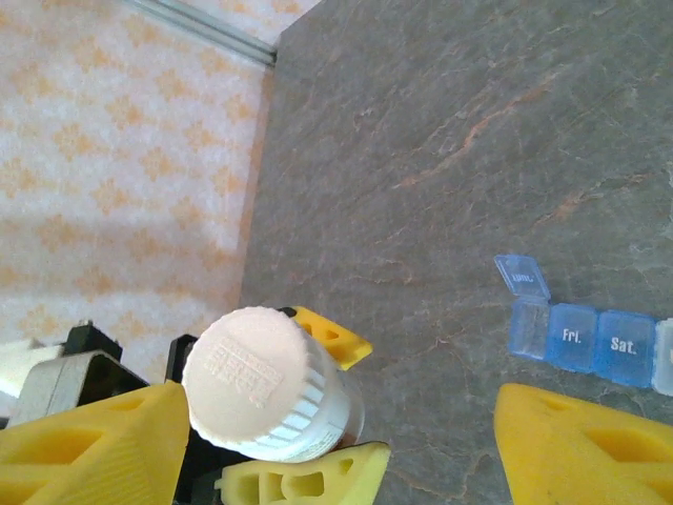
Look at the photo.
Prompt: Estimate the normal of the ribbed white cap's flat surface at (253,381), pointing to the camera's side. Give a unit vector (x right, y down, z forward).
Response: (-0.26, -0.48, -0.84)

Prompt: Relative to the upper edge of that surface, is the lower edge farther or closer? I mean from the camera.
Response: closer

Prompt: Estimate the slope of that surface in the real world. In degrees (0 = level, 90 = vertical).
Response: 41°

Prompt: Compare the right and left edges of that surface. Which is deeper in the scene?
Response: left

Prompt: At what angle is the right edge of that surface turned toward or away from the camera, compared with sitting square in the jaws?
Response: 14° toward

